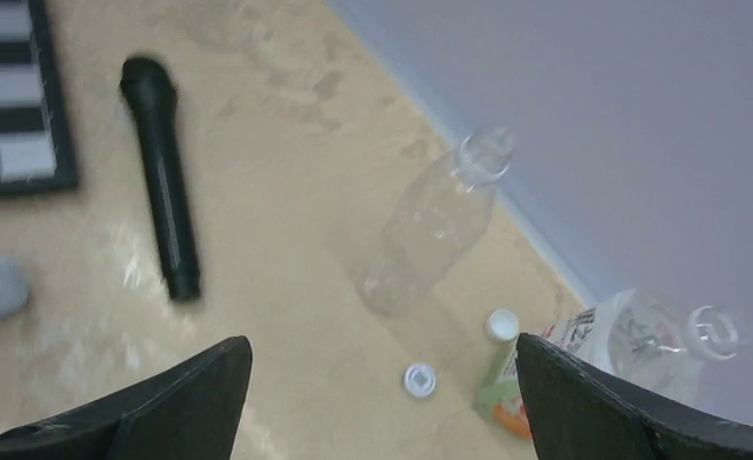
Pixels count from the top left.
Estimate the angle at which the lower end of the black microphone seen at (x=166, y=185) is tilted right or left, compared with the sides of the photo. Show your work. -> Ends: lower (x=187, y=300); upper (x=142, y=56)
Result: 10° right.
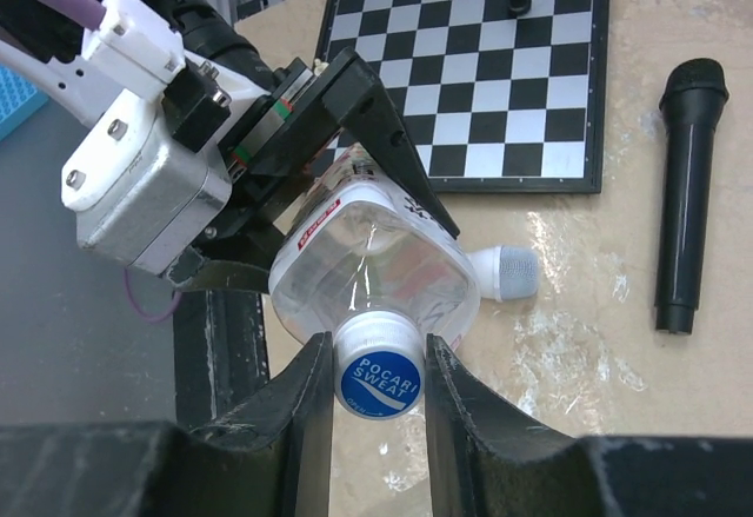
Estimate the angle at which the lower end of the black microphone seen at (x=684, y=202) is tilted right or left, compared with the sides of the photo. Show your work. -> Ends: lower (x=673, y=333); upper (x=696, y=58)
Result: 5° left.
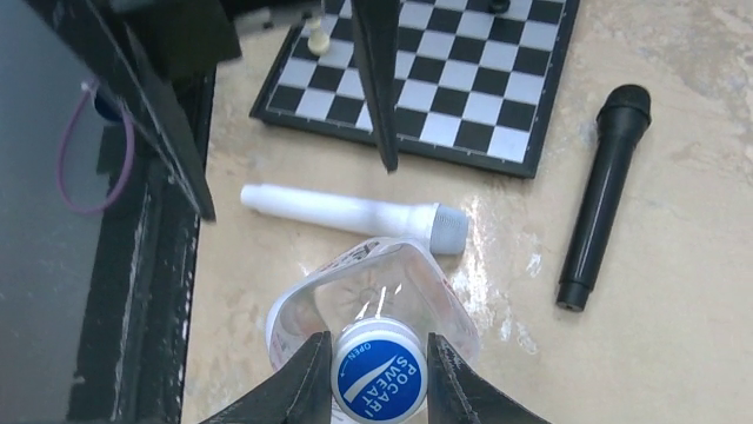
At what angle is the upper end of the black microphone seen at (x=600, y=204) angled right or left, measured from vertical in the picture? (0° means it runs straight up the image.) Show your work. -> Ends: upper (x=633, y=85); lower (x=569, y=310)
Result: 16° right.
